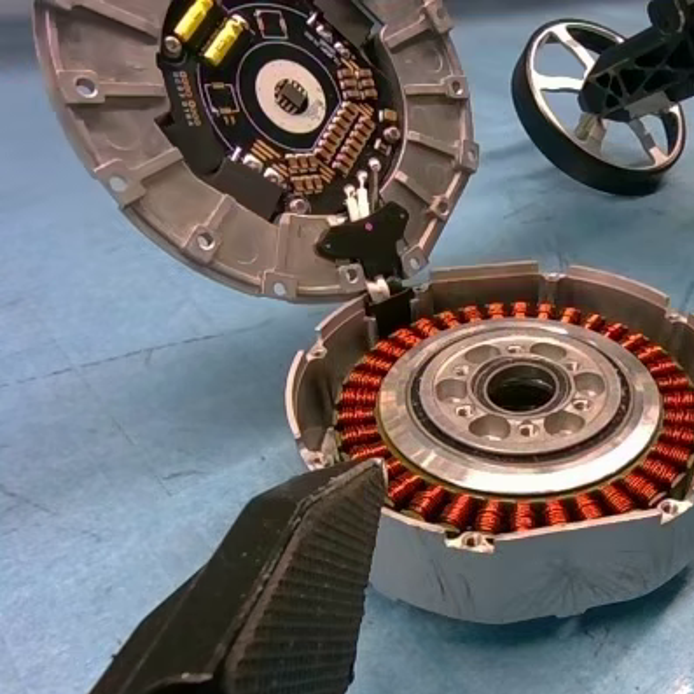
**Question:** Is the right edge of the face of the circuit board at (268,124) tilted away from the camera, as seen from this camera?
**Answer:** Yes.

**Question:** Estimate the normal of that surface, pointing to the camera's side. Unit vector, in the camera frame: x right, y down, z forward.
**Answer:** x=0.41, y=-0.04, z=-0.91

